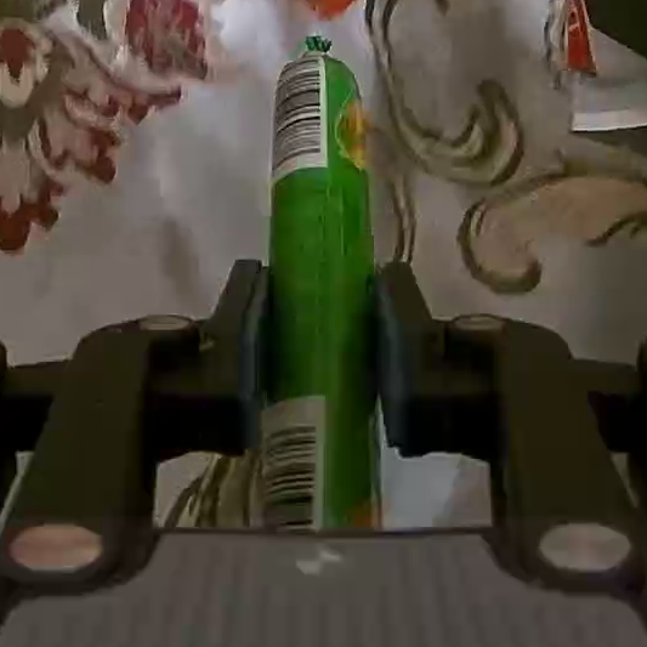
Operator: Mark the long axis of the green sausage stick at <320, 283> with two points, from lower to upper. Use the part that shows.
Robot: <317, 529> and <324, 35>
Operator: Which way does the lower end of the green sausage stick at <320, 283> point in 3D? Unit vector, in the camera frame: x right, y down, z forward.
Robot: x=-0.01, y=0.91, z=-0.42
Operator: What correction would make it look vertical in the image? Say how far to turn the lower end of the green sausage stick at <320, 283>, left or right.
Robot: turn it 1 degree right
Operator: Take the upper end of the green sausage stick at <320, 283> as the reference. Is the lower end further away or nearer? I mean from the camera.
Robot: nearer
